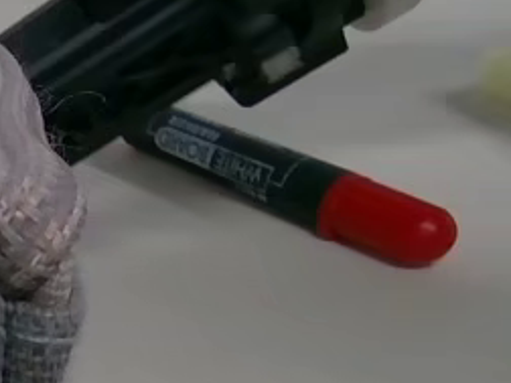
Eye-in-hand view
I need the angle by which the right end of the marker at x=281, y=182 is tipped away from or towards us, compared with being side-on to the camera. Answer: 35° towards.
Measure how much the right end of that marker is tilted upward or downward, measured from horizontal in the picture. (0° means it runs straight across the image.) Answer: 24° down.
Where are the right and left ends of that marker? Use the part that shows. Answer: x=446, y=254 and x=135, y=118
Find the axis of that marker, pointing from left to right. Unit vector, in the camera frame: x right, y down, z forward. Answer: x=0.73, y=0.38, z=-0.57
